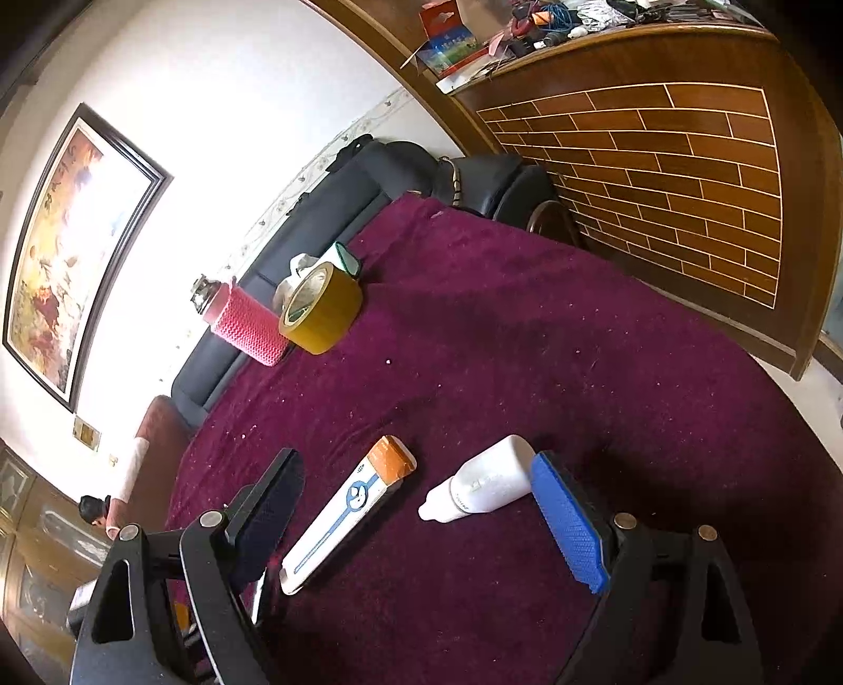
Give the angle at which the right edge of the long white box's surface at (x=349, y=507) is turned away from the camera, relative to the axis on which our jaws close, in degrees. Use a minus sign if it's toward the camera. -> -34
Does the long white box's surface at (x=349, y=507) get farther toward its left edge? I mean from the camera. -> Yep.
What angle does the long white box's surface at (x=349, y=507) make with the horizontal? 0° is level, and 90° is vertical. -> 11°.
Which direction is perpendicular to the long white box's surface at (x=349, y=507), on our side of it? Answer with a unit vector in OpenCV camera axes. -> (-0.55, -0.45, -0.71)
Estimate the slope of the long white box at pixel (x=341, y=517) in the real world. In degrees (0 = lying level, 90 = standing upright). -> 0°.
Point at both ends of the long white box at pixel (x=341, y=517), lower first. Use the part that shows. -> (x=278, y=589) and (x=404, y=442)
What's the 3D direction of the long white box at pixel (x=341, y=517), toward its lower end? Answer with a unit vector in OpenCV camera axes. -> (-0.61, 0.79, -0.05)
